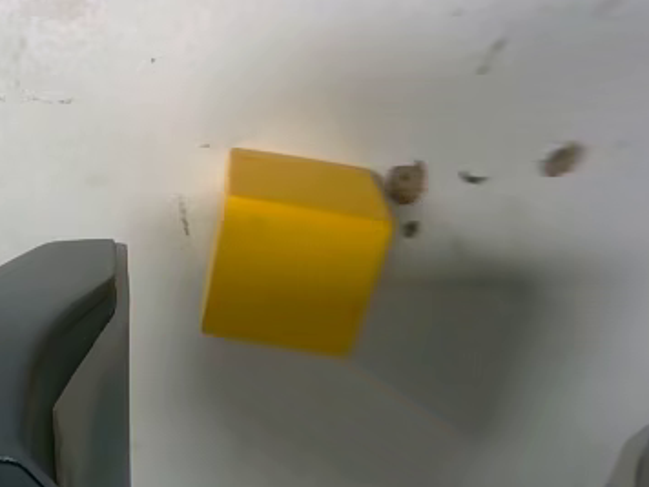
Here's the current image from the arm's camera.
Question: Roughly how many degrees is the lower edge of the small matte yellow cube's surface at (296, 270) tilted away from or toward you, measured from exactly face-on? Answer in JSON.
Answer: {"direction": "away", "degrees": 27}

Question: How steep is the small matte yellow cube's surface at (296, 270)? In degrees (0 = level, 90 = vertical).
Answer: 0 deg

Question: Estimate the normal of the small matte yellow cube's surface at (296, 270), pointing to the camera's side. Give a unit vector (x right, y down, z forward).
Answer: [0.11, 0.42, -0.90]

